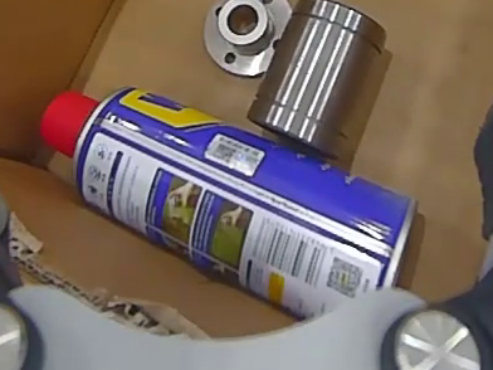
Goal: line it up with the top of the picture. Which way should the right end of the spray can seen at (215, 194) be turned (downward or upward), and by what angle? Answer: Turn it up by 25 deg.
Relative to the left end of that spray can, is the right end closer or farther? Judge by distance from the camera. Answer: Closer.
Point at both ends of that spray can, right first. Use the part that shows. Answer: (396, 278) and (45, 113)
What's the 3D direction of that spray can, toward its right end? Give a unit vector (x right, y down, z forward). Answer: [0.88, 0.38, -0.27]
